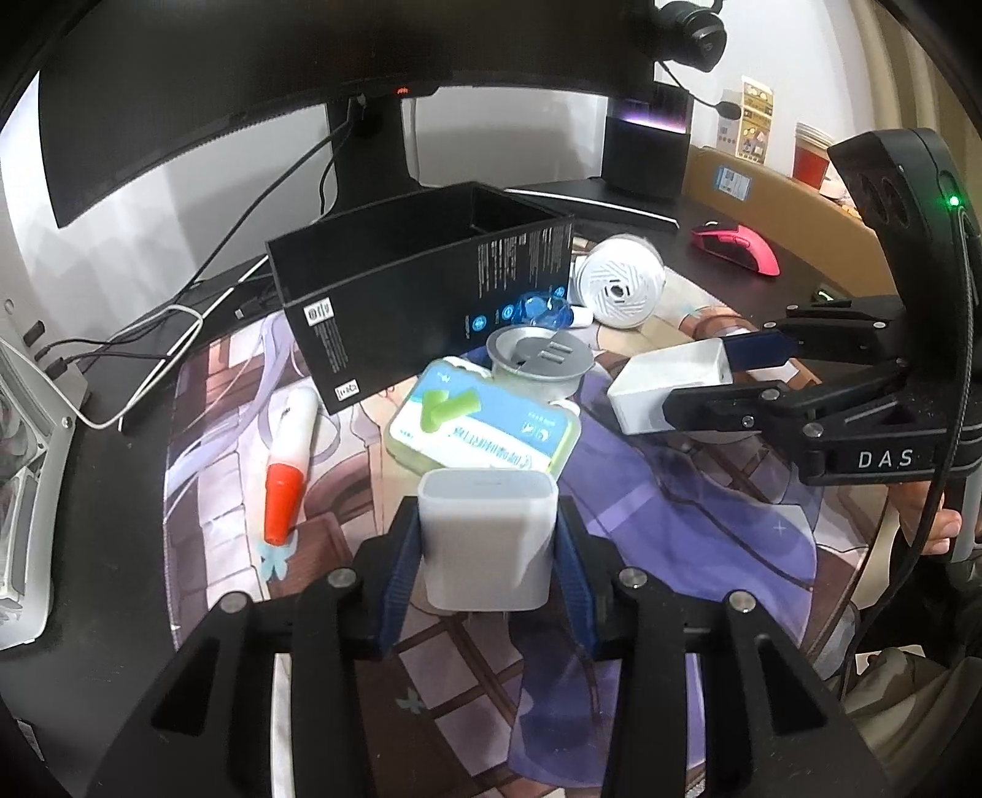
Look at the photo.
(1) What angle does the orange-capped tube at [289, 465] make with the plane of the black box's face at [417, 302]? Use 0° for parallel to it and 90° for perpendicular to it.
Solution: 61 degrees
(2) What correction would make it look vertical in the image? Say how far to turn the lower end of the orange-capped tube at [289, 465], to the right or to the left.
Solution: turn it right by 10 degrees
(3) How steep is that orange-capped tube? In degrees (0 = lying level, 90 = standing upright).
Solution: 6 degrees
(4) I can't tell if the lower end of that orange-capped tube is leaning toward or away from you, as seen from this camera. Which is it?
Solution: toward
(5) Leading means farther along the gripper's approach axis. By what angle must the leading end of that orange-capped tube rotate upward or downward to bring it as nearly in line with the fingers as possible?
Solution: turn it down by 38 degrees
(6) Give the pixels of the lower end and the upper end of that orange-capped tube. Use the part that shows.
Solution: [277, 546] and [306, 386]
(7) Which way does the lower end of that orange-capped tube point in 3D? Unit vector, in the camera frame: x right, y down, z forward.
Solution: (0.10, 0.78, -0.61)
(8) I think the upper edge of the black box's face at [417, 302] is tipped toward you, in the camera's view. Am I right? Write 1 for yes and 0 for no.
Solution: 1
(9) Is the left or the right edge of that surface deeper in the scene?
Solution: right
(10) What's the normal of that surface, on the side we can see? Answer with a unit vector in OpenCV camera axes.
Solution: (0.56, 0.60, -0.57)
